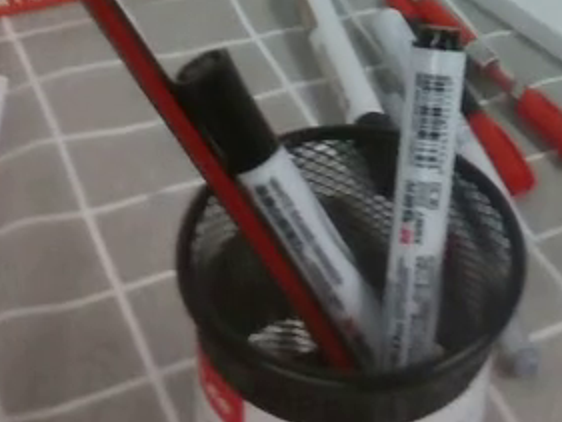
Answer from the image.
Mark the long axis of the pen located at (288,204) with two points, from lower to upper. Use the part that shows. (386,353) and (191,59)
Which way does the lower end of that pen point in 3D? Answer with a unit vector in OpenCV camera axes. (0.52, 0.77, 0.35)
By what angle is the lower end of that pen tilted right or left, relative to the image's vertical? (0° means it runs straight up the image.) Right by 33 deg
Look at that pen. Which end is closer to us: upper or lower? Upper
